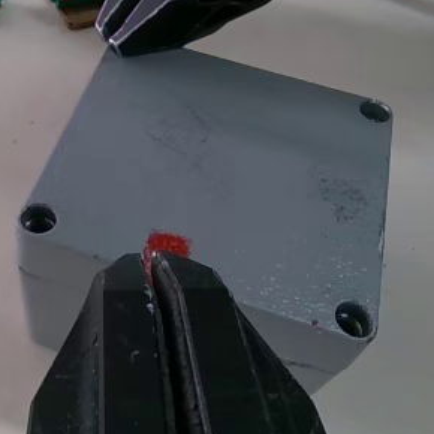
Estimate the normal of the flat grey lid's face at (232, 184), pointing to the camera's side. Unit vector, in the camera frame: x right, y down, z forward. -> (0.23, -0.56, -0.80)
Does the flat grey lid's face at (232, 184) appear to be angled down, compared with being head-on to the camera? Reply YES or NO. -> NO
